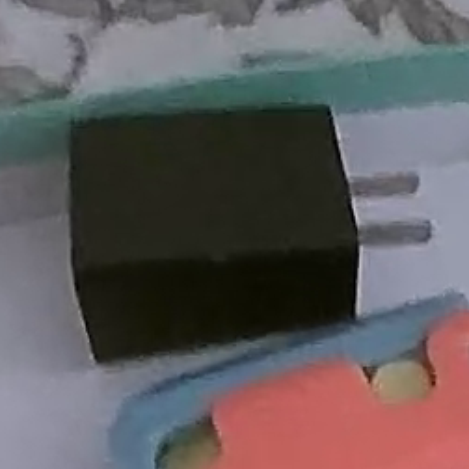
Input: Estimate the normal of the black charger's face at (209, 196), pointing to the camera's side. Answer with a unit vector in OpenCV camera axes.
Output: x=-0.06, y=-0.63, z=-0.78
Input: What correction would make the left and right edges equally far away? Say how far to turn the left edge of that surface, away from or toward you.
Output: Turn it toward me by 6°
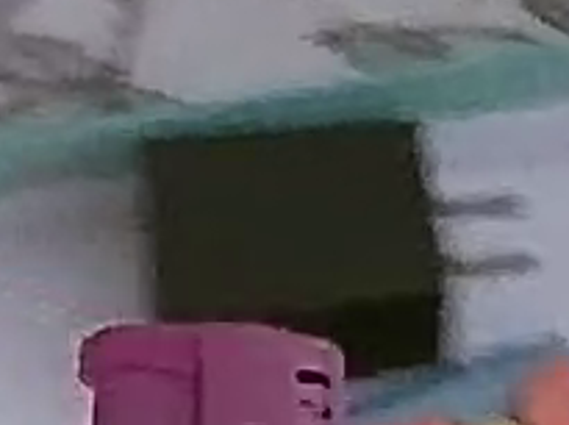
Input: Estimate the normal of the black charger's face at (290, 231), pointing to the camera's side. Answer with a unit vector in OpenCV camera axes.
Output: x=-0.07, y=-0.56, z=-0.82
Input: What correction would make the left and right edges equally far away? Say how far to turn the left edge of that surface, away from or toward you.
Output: Turn it toward me by 5°
